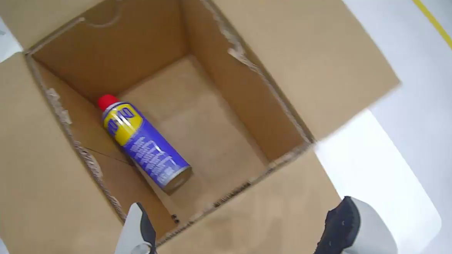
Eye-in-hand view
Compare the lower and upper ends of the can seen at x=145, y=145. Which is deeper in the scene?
upper
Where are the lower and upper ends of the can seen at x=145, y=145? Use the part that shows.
x=179, y=186 and x=103, y=95
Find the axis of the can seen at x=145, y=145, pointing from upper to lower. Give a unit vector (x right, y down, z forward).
(0.64, 0.71, -0.30)
